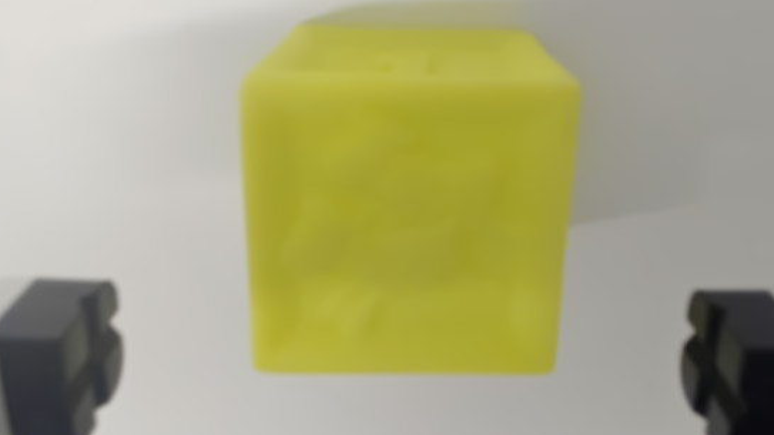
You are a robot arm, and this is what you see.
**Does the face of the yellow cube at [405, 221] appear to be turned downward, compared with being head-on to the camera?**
yes

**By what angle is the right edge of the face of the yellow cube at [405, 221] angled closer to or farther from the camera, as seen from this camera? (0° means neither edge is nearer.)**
farther from the camera by 4°

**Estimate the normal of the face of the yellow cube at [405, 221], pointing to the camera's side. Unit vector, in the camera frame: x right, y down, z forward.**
x=0.03, y=0.43, z=-0.90

